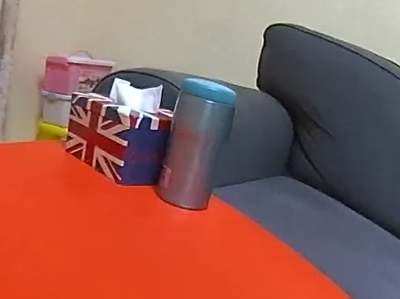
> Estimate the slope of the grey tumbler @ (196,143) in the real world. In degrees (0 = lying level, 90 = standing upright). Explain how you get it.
Ends: upper (211,81); lower (179,206)
Axis, lower to upper (right, down, forward): x=0.27, y=-0.94, z=-0.21
Up: x=0.27, y=-0.94, z=-0.20
Result: 90 degrees
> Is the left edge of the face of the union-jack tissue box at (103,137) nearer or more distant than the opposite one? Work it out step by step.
Normal (right, down, forward): x=-0.73, y=-0.05, z=-0.68
Result: More distant
